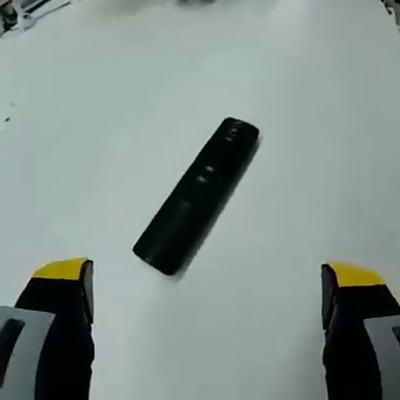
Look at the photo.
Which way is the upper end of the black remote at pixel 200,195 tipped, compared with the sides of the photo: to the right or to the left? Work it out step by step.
Ends: upper 246,121; lower 153,267
Result: Right.
